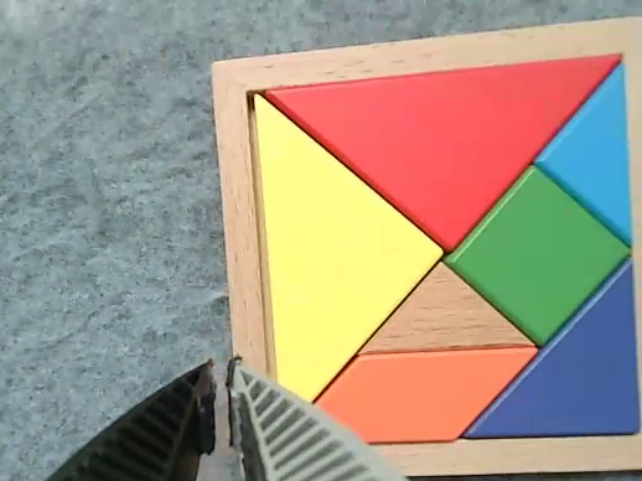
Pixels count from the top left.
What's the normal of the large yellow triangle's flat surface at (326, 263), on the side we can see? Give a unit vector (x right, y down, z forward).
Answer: (0.01, -0.07, -1.00)
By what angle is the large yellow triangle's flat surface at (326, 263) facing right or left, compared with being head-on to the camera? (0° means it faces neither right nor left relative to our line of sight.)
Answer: 1 degree right
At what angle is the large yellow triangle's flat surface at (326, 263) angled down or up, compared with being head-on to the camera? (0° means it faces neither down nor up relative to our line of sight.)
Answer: 2 degrees up
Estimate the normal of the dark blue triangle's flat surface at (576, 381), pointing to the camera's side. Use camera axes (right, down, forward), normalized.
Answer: (0.04, -0.04, -1.00)
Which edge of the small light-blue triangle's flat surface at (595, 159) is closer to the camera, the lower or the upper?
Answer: Lower
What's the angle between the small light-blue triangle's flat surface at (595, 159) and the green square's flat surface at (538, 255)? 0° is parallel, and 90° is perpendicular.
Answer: 1 degree
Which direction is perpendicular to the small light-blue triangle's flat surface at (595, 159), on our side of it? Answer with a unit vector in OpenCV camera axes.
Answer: (0.05, -0.08, -1.00)
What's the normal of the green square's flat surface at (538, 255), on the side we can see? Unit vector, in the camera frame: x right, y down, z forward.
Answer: (0.03, -0.07, -1.00)
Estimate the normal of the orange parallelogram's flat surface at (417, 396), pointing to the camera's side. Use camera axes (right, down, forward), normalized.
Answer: (0.05, -0.05, -1.00)
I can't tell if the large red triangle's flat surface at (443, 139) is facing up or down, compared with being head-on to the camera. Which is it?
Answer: Up
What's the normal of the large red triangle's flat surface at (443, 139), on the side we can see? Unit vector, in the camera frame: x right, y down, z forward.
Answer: (0.04, -0.09, -1.00)
